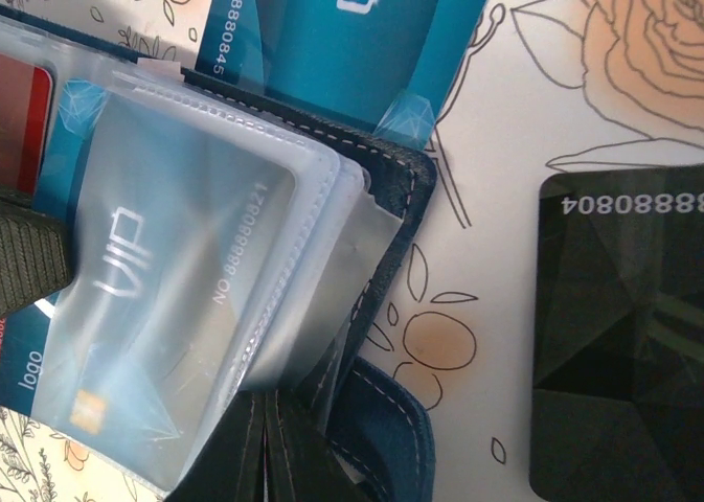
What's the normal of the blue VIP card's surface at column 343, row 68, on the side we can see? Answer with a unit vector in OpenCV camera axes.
x=-0.31, y=0.11, z=-0.95

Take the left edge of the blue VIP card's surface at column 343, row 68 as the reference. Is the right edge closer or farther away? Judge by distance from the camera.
closer

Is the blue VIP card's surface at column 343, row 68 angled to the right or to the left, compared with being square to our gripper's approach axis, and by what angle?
left by 28 degrees

